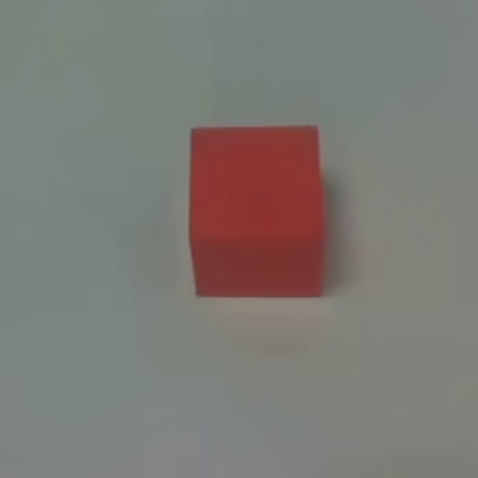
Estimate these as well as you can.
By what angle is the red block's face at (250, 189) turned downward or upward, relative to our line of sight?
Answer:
up by 33 degrees
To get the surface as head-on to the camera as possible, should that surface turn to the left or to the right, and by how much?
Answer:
turn it left by 1 degree
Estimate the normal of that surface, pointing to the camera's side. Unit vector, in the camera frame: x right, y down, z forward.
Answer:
(0.01, -0.50, -0.86)
